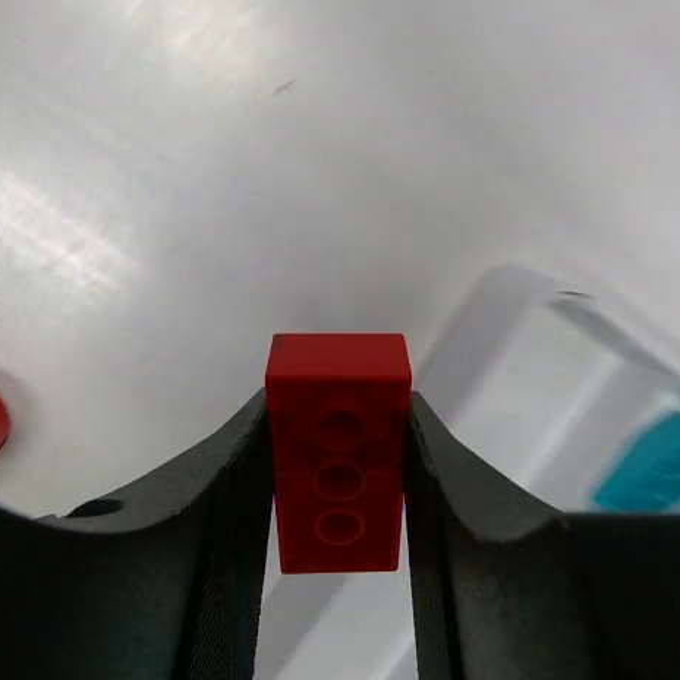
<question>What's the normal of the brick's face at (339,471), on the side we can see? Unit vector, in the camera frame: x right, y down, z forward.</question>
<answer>(0.05, 0.44, -0.90)</answer>
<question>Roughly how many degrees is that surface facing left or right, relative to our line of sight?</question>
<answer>4° right</answer>
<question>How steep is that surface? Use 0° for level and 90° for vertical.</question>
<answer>12°</answer>
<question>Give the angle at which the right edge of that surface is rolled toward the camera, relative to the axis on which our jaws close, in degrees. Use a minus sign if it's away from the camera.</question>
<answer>-6</answer>
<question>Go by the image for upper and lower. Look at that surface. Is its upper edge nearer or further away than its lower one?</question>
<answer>nearer</answer>
